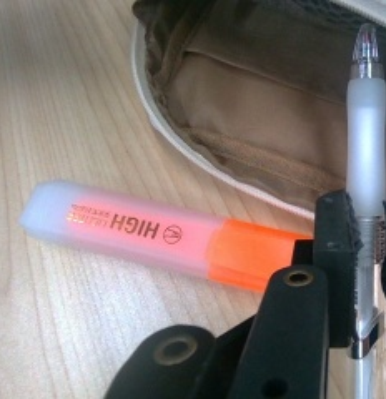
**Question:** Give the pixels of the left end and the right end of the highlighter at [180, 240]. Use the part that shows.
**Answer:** [25, 204] and [301, 269]

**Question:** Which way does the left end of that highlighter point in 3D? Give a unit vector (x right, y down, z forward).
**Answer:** x=-0.86, y=-0.20, z=0.46

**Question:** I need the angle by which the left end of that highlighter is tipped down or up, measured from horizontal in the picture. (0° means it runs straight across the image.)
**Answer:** 13 degrees up.

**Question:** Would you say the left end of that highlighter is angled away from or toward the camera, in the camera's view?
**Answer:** Away.

